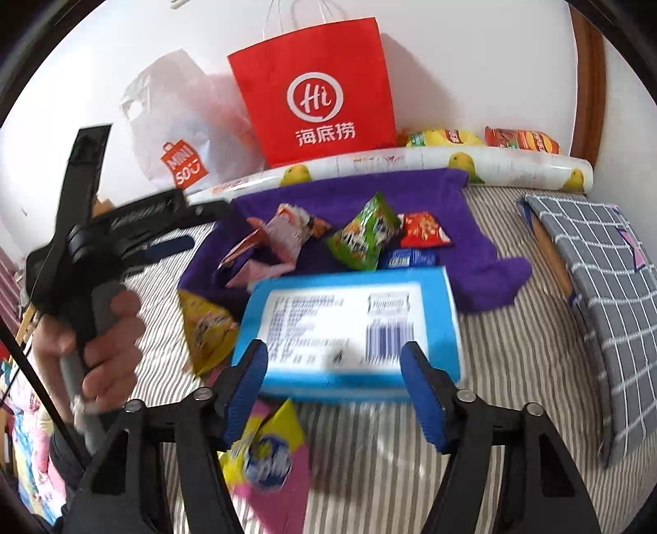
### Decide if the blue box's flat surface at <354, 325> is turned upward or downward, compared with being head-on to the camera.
up

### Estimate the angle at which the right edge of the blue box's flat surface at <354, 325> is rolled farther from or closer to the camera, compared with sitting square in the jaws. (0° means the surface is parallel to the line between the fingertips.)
closer by 12°

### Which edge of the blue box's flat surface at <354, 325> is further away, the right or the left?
left

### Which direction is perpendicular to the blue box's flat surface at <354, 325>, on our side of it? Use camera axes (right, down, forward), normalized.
(-0.22, -0.65, -0.72)

